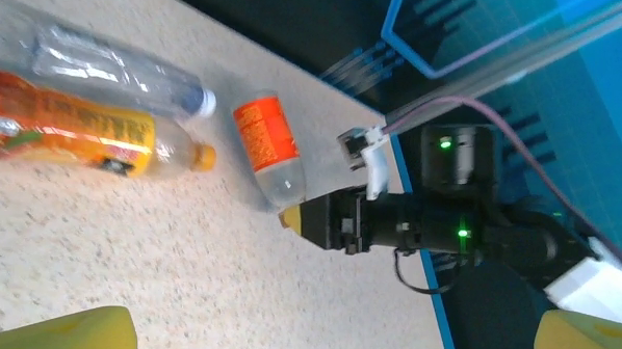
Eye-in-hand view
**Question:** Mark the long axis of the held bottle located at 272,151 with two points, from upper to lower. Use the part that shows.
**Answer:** 253,94 and 290,205

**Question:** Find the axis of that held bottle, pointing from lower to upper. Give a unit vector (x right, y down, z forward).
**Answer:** [-0.31, -0.95, -0.05]

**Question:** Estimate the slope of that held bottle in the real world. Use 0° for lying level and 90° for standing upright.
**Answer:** 8 deg

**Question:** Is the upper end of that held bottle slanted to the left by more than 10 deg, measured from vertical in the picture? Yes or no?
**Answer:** yes

